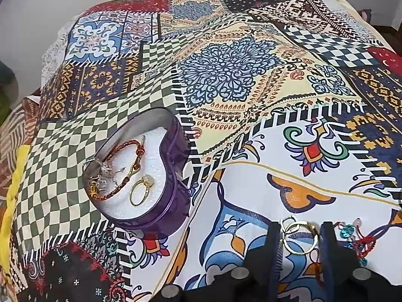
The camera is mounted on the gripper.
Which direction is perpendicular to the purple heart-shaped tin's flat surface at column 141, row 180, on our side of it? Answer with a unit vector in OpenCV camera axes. [-0.36, -0.68, -0.64]
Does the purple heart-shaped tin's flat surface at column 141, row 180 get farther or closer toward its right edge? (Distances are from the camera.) Closer
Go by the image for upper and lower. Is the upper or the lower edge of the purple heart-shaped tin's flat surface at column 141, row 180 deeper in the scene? The upper edge
